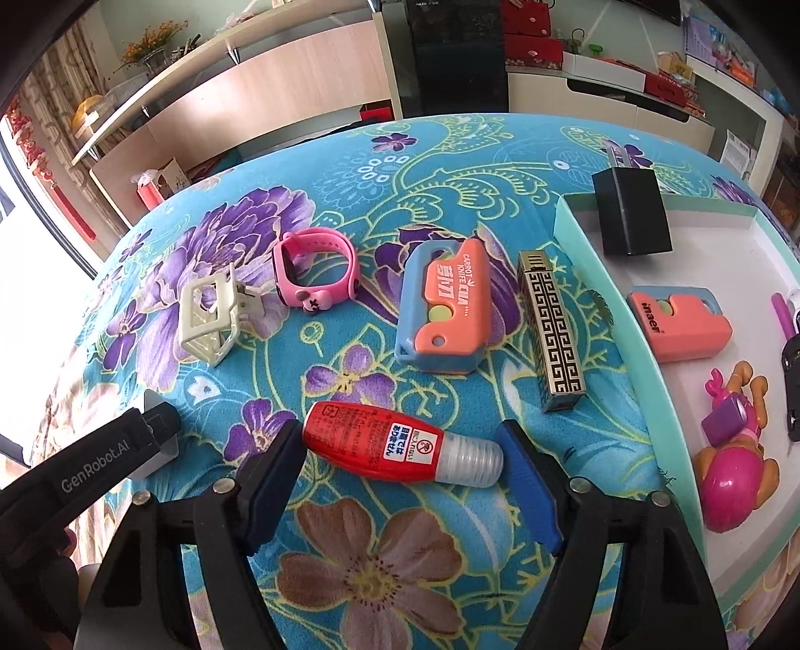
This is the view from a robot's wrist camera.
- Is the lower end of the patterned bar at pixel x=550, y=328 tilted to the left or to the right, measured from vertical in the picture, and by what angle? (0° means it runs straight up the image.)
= 14 deg right
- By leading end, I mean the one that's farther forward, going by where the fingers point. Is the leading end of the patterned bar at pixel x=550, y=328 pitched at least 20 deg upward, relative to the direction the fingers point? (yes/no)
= yes
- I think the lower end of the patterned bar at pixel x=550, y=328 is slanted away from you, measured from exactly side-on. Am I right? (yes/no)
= no
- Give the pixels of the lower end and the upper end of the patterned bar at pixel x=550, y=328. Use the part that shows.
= x=567, y=409 and x=526, y=250
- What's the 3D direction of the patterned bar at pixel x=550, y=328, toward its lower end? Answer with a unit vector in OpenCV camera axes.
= x=-0.04, y=0.82, z=-0.57
